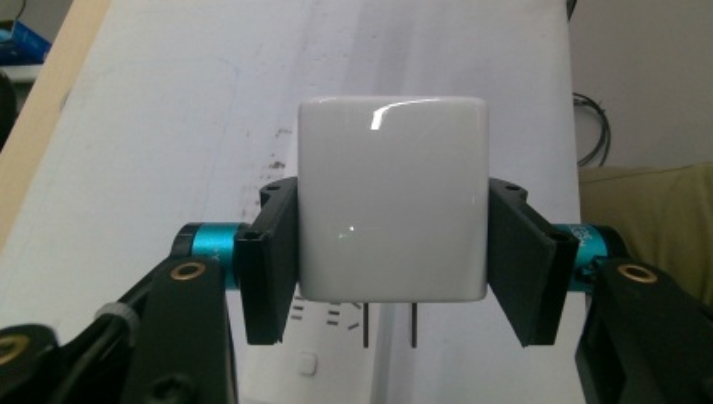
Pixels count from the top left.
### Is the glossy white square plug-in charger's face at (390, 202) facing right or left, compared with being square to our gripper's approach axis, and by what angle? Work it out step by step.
Normal (right, down, forward): (-0.02, 0.03, -1.00)
Fingers: (0.00, -0.30, 0.95)
Result: 1° left

